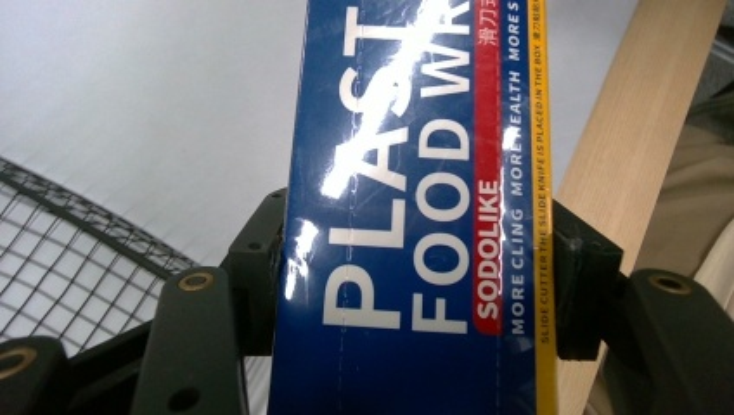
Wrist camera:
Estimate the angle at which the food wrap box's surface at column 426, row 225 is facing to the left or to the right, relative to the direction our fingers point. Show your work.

Normal (right, down, forward): [-0.05, -0.21, -0.98]
Fingers: [0.00, -0.32, 0.95]
Result: 3 degrees left

